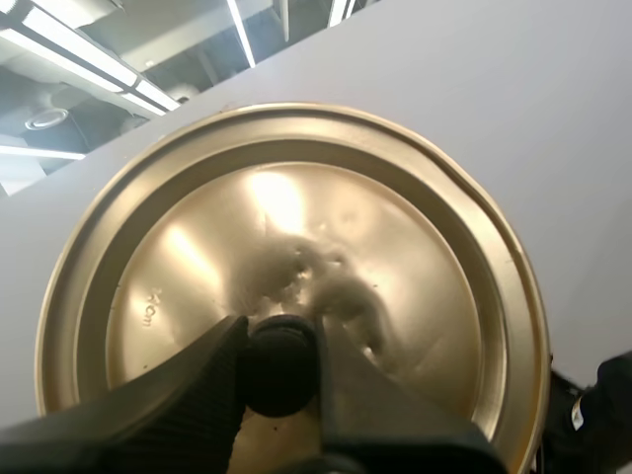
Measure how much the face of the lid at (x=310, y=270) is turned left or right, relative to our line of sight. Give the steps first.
Normal (right, down, forward): (-0.07, -0.07, -1.00)
Result: 5 deg left
